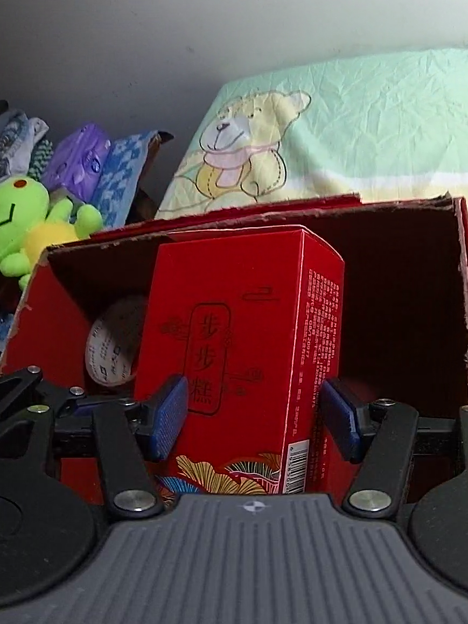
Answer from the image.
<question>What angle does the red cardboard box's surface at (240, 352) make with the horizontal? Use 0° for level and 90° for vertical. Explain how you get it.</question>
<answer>Normal (right, down, forward): (-0.48, -0.18, -0.86)
Up: (-0.42, -0.44, -0.79)
Result: 16°</answer>
